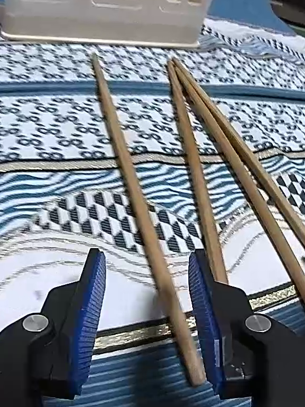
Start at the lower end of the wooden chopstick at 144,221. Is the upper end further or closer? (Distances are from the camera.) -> further
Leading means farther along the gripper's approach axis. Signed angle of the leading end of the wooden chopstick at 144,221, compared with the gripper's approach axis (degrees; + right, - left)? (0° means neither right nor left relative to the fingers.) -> -20
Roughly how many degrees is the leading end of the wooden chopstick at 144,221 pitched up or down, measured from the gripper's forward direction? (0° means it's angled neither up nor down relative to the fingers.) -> 37 degrees up
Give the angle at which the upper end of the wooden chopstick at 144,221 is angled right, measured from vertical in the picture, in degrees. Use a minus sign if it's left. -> -18
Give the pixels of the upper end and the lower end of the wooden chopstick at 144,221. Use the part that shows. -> 91,55 and 199,384
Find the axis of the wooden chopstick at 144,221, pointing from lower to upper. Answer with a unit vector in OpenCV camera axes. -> (-0.29, -0.81, 0.51)
